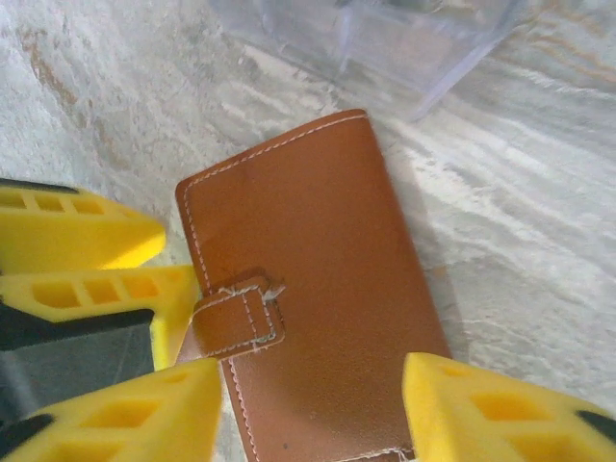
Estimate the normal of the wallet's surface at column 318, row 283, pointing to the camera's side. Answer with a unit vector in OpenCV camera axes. (-0.21, -0.09, -0.97)
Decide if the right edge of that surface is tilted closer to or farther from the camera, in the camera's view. Closer.
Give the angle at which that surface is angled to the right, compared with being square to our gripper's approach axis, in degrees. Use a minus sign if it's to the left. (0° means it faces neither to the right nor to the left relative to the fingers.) -14
